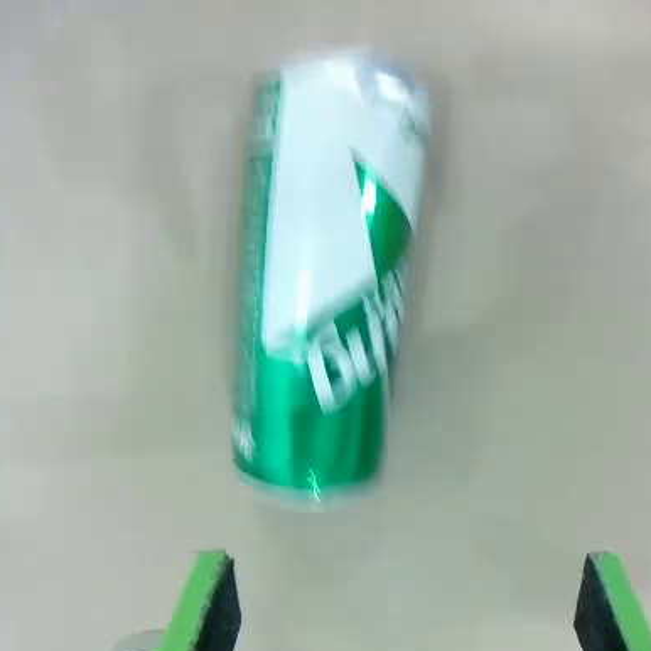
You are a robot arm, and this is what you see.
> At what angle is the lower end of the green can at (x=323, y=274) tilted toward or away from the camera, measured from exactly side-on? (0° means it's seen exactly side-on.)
away by 8°
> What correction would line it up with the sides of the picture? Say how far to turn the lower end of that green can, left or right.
turn it right by 7°
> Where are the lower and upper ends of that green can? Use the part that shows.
(x=302, y=497) and (x=355, y=52)
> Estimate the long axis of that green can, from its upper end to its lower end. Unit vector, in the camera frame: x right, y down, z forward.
(-0.10, 0.97, 0.20)
